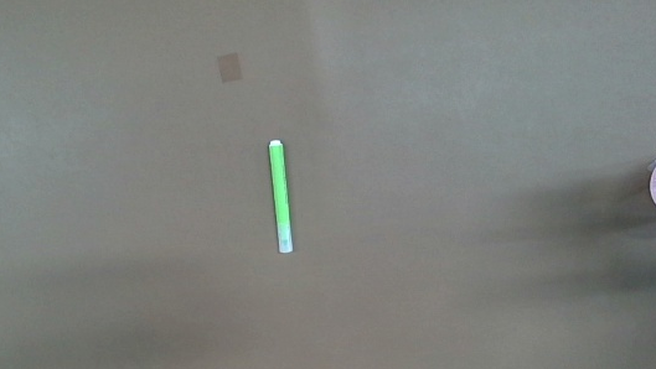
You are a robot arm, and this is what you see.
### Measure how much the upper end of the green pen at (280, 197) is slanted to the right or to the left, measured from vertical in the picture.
left by 6 degrees

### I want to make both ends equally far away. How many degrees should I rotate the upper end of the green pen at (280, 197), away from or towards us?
turn it away from us by 7 degrees

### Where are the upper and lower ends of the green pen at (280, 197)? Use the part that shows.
(275, 140) and (286, 253)

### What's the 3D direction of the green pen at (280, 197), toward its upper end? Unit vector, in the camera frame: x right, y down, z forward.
(-0.08, -0.99, -0.10)

